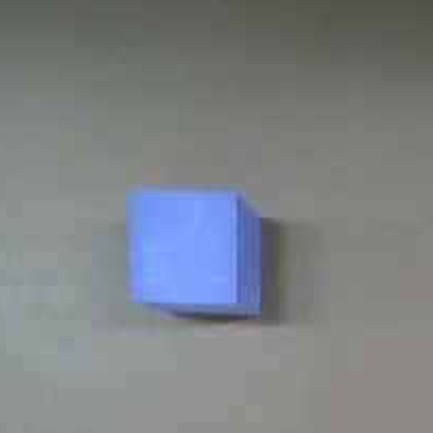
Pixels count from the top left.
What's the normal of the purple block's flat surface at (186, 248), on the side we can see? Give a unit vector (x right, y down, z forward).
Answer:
x=-0.26, y=-0.17, z=-0.95
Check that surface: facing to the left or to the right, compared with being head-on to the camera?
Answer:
To the left
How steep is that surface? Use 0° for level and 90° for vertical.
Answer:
1°
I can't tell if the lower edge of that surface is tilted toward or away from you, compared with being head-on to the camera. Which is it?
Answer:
Toward me
